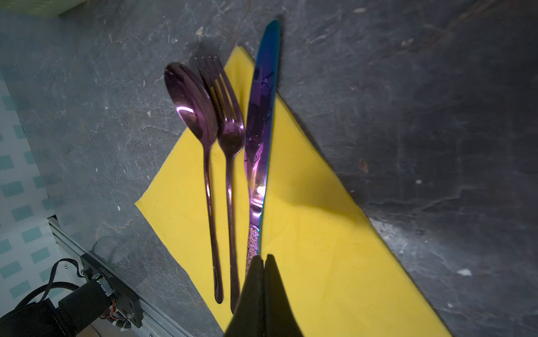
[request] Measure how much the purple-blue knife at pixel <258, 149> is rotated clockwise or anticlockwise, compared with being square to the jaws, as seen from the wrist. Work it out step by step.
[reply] Ends: upper <265, 18>; lower <252, 271>
Axis, lower to upper (right, down, forward): (0.07, -0.93, -0.37)
Fingers: (-0.03, -0.48, 0.88)
Result: clockwise by 4 degrees
